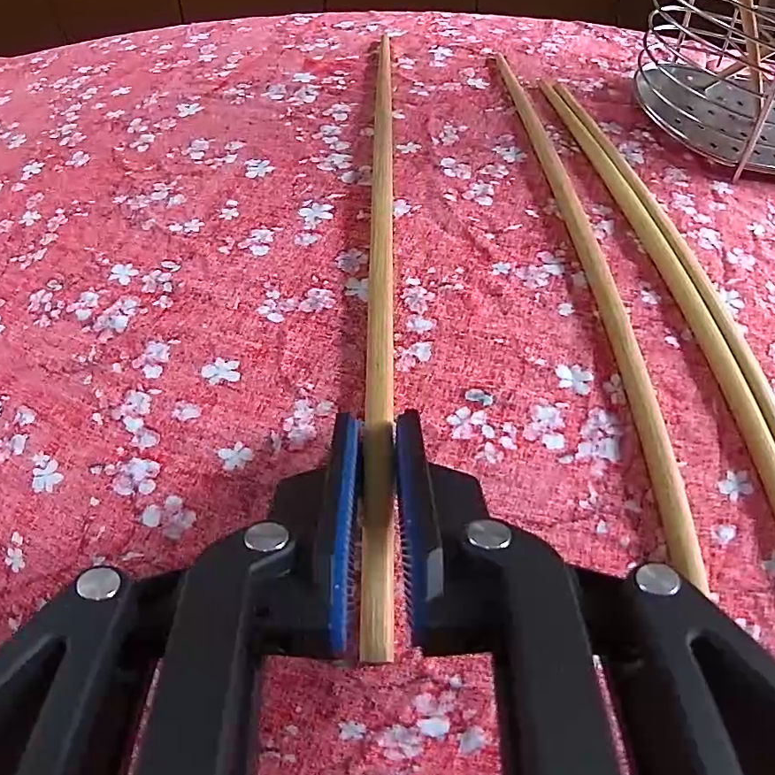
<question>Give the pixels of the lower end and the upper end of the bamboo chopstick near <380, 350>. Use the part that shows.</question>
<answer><376, 662> and <383, 35></answer>
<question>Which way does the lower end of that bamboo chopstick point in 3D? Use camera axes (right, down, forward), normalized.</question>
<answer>x=0.00, y=0.87, z=-0.49</answer>
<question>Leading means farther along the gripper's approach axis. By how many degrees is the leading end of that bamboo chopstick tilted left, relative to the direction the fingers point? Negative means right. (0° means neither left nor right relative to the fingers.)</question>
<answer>-1</answer>
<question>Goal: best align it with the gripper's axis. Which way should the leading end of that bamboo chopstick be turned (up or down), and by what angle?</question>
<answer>Turn it 36° down.</answer>
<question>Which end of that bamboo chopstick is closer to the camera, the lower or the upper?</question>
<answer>The lower end.</answer>
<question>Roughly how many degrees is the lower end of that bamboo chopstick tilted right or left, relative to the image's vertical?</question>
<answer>1° left.</answer>
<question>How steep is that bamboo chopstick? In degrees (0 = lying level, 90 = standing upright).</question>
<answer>0°.</answer>
